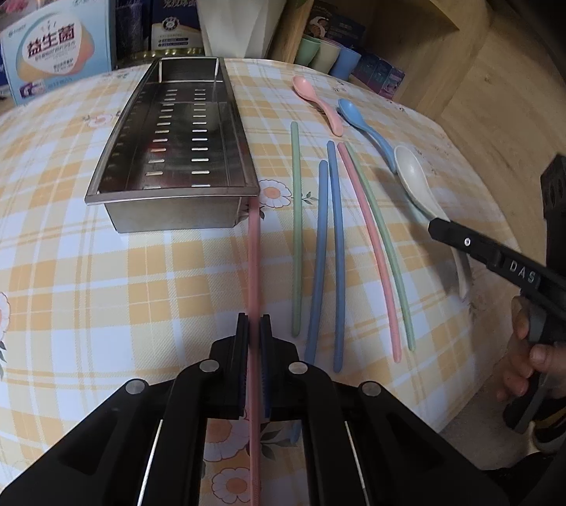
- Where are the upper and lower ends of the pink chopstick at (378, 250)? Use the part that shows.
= (339, 143) and (398, 362)
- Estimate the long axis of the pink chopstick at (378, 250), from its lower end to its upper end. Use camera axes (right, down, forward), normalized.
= [-0.07, -0.88, 0.47]
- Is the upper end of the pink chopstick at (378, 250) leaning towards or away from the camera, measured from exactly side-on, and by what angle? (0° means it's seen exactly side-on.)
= 30° away
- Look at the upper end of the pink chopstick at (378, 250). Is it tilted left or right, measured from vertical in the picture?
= left
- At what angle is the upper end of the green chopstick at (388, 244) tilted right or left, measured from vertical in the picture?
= 18° left
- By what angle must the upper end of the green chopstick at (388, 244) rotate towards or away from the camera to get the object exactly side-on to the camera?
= turn it 29° towards the camera
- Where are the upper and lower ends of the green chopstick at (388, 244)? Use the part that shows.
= (345, 142) and (412, 351)
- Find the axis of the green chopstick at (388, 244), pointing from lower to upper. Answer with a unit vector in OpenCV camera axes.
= [-0.10, -0.88, 0.46]
